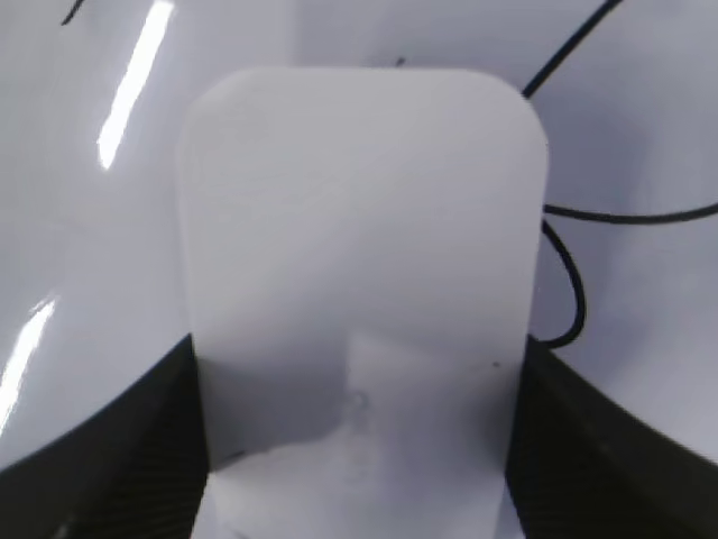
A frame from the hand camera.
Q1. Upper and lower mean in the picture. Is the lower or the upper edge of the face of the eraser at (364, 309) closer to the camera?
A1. upper

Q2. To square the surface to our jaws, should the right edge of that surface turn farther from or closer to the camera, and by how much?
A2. turn it 3 degrees farther from the camera

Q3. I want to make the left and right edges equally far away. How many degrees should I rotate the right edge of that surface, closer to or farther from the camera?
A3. turn it 1 degree farther from the camera

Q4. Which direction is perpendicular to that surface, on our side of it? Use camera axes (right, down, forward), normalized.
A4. [-0.03, 0.33, -0.94]

